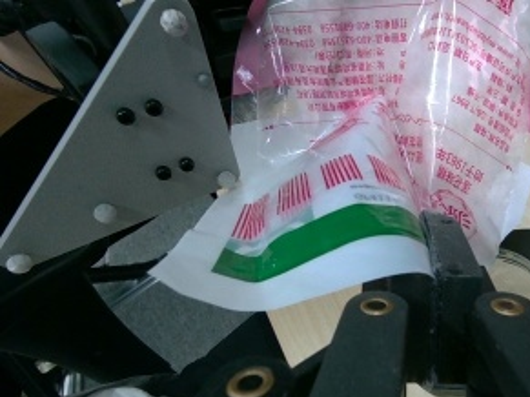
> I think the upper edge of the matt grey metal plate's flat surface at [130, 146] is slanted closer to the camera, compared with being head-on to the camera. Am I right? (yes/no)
Yes
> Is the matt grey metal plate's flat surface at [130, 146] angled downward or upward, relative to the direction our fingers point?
Down
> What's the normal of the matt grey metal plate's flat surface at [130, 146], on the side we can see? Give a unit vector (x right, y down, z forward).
x=0.30, y=0.66, z=-0.69
